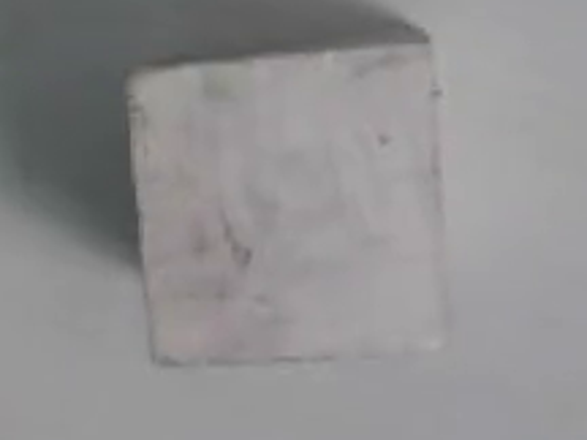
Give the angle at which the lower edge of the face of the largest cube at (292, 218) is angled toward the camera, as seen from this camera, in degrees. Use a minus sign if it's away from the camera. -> -6
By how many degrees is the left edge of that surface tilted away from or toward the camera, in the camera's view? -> Away from the camera by 4 deg
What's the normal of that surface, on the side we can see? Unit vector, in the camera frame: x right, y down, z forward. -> [-0.06, 0.10, -0.99]
